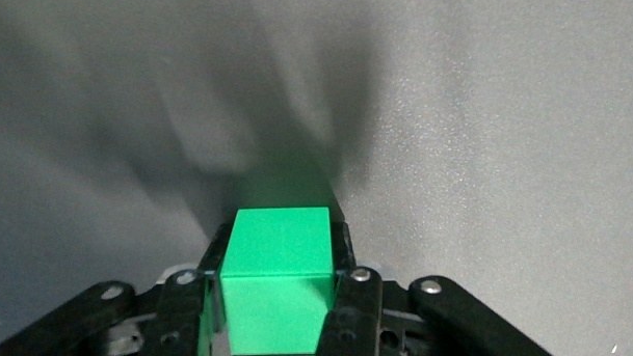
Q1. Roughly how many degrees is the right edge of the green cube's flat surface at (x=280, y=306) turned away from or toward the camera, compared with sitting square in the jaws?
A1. away from the camera by 2 deg

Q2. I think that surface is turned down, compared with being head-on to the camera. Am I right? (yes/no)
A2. yes

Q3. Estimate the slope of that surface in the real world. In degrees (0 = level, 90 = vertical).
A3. 4 deg

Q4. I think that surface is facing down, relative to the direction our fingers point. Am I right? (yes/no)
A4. yes

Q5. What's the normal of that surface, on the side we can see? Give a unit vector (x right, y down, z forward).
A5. (0.05, 0.50, -0.87)

